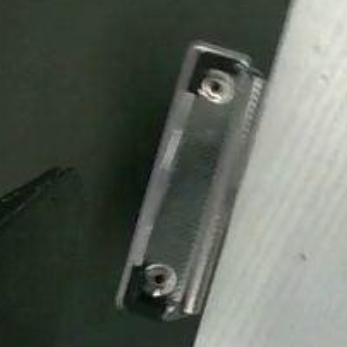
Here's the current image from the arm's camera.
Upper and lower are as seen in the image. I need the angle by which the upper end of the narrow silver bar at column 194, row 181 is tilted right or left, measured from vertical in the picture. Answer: 14 degrees right
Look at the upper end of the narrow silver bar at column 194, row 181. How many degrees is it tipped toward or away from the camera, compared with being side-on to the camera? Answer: 7 degrees toward the camera
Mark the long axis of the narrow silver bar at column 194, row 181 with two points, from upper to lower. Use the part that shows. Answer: column 226, row 49 and column 160, row 318
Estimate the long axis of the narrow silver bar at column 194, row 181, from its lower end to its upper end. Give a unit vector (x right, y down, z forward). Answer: x=0.23, y=-0.97, z=-0.12
